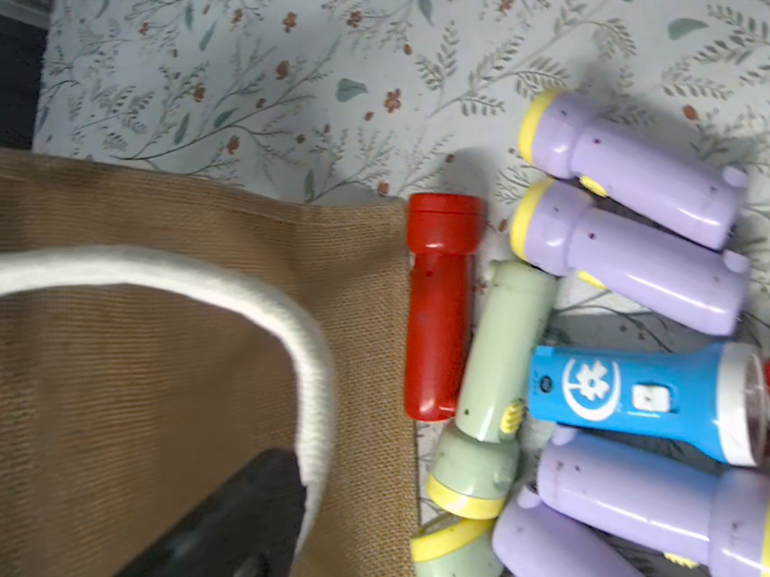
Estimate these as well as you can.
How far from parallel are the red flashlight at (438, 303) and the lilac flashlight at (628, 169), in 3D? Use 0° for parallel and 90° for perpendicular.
64°
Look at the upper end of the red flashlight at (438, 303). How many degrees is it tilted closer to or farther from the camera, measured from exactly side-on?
6° closer
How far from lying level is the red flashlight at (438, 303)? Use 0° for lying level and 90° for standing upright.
3°
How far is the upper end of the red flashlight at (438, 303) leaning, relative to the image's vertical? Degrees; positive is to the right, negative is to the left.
4
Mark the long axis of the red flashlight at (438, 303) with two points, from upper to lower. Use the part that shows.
(445, 194) and (431, 421)
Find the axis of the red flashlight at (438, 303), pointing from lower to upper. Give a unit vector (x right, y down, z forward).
x=0.05, y=-1.00, z=-0.07
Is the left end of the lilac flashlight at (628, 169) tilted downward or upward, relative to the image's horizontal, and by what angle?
28° up
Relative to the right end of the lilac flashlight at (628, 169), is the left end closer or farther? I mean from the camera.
farther
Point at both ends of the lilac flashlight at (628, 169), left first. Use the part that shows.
(526, 114) and (734, 225)
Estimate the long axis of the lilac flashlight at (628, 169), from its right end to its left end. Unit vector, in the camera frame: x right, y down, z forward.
x=-0.67, y=-0.51, z=0.53
